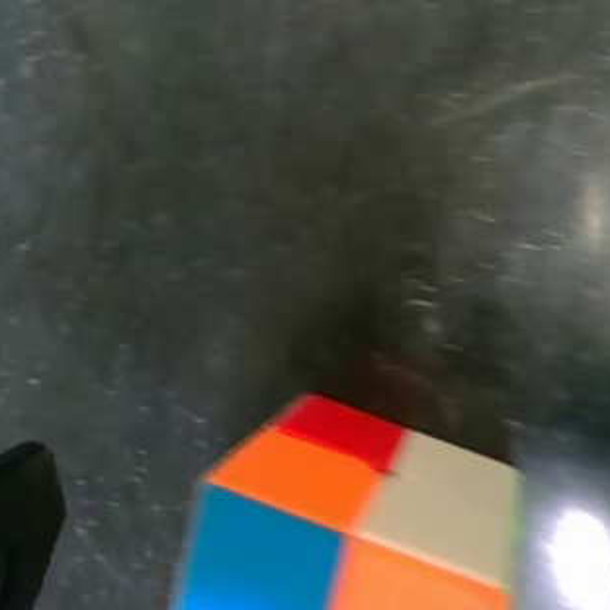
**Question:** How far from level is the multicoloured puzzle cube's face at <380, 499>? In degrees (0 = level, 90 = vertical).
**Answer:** 87°

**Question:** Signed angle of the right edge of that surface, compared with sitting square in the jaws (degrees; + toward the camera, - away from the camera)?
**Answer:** -13

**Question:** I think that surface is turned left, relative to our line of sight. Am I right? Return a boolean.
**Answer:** false

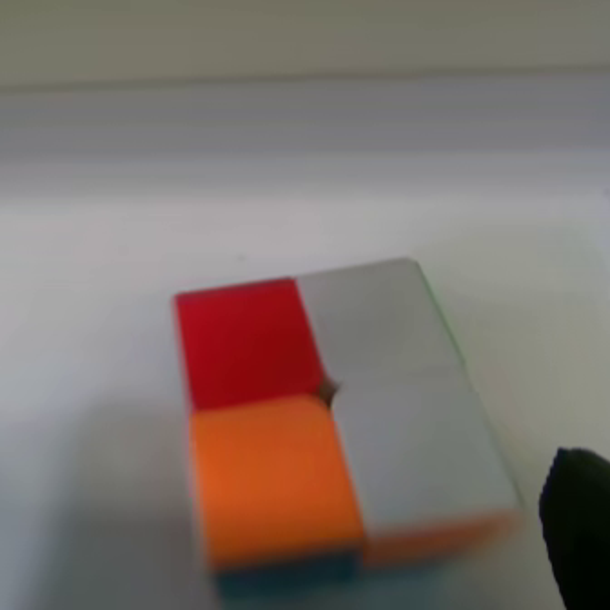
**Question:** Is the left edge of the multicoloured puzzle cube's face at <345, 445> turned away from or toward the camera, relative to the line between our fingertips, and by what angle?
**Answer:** 3° away from the camera

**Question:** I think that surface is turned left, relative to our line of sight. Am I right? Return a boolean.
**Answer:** false

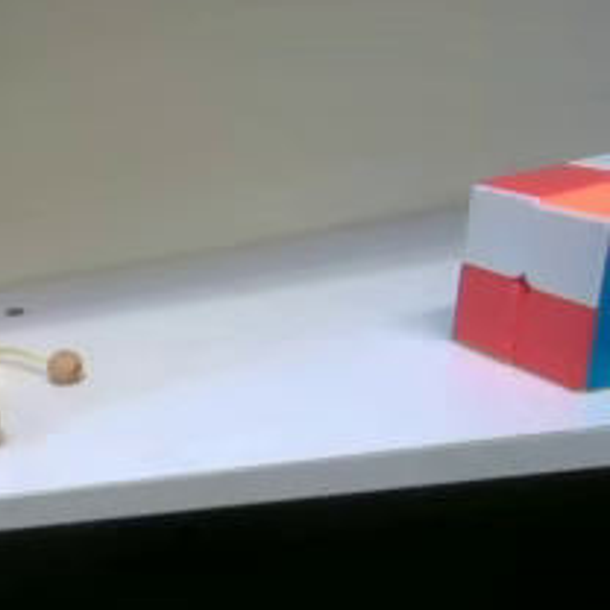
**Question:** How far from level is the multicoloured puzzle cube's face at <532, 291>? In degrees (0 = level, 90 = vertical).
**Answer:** 90°

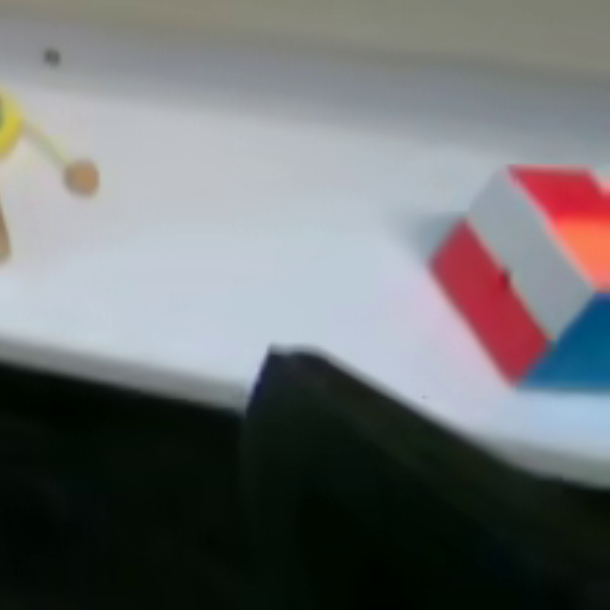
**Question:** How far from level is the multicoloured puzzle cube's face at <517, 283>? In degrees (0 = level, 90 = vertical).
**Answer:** 90°

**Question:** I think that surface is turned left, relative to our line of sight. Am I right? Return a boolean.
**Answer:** true

